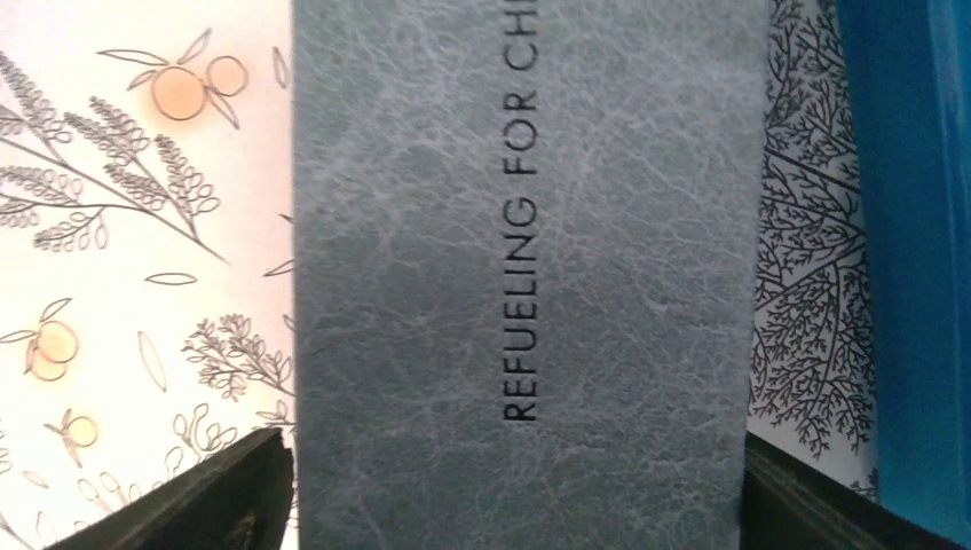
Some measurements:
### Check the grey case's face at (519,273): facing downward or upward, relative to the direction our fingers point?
Up

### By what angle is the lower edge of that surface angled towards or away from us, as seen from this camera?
4 degrees away

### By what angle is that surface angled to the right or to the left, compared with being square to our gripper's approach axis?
1 degree right

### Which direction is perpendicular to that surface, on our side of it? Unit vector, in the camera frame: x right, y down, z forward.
(-0.03, 0.07, -1.00)

